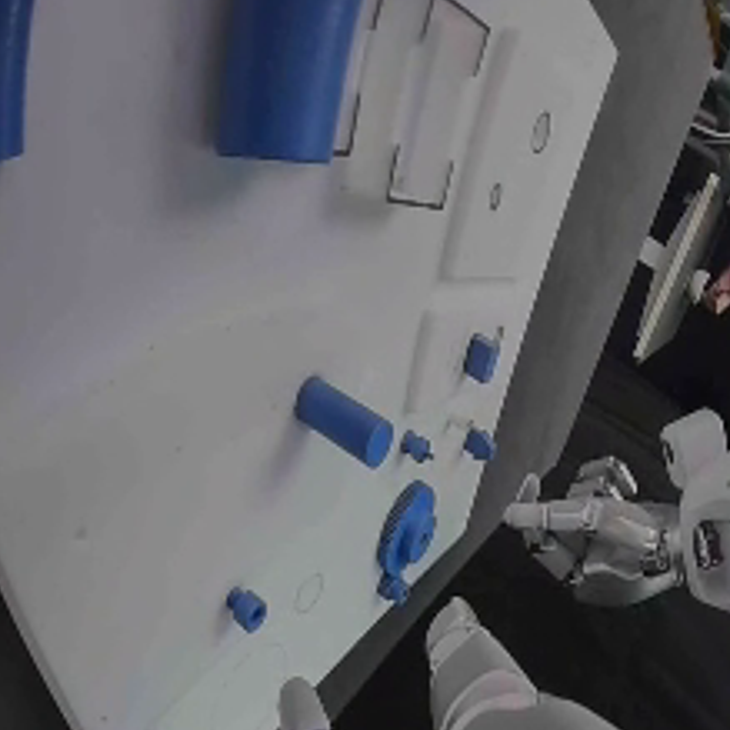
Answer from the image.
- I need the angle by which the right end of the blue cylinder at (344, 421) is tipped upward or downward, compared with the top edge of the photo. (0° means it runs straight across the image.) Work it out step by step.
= Ends: right (388, 451); left (299, 392)
Result: 34° downward
